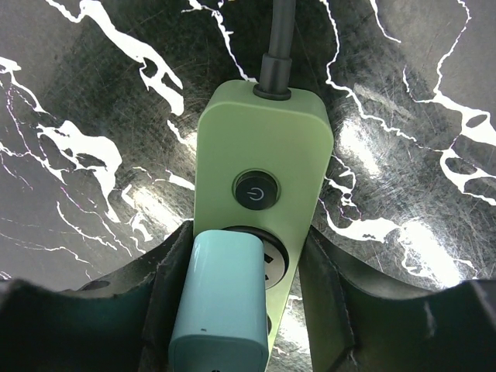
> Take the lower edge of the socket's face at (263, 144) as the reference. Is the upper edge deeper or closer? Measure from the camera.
Closer
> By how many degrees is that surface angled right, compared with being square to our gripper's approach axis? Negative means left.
-5
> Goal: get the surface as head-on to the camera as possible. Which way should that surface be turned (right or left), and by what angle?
Turn it 3° right
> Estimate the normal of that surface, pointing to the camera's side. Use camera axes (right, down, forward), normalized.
(-0.09, 0.51, -0.86)
